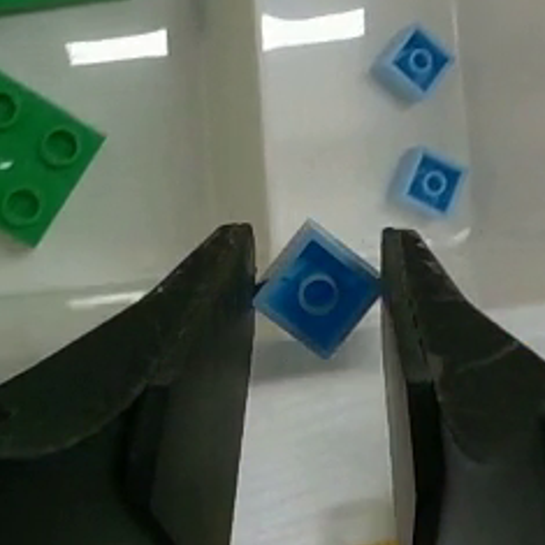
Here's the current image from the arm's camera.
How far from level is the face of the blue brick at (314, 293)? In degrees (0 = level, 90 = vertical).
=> 14°
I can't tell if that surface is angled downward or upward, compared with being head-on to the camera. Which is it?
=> downward
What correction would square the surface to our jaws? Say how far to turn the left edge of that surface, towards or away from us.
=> turn it 7° away from us
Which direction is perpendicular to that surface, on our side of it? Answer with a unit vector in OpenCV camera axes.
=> x=0.02, y=0.19, z=-0.98
